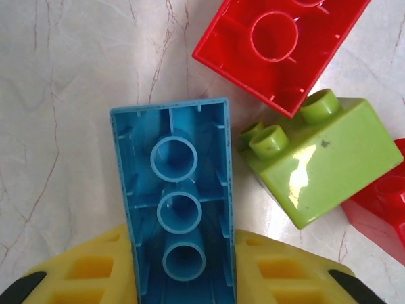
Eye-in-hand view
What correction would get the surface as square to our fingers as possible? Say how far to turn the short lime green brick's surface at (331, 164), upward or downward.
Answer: turn it down by 16°
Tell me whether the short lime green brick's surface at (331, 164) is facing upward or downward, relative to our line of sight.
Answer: down
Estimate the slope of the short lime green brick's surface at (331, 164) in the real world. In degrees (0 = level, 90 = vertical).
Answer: 1°
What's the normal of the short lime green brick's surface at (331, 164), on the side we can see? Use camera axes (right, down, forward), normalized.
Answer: [0.06, 0.21, -0.98]
